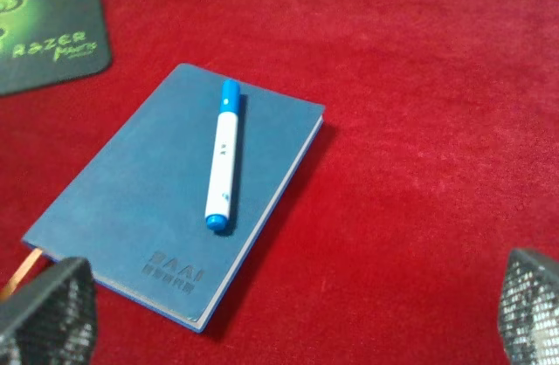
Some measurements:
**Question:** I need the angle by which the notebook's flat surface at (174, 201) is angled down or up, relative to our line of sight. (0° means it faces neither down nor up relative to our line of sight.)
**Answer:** up by 35 degrees

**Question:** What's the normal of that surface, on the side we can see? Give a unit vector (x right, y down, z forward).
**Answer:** x=-0.06, y=-0.59, z=-0.81

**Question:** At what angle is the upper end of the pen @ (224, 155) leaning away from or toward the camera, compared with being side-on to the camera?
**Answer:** away by 39 degrees

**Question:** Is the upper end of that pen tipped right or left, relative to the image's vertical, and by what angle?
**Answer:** right by 7 degrees

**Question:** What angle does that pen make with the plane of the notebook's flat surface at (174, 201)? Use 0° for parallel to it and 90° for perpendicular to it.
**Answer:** 0 degrees

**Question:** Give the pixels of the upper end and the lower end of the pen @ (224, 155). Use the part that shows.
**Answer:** (233, 80) and (214, 230)

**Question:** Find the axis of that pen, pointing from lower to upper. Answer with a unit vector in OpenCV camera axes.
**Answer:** x=0.03, y=-0.81, z=0.59

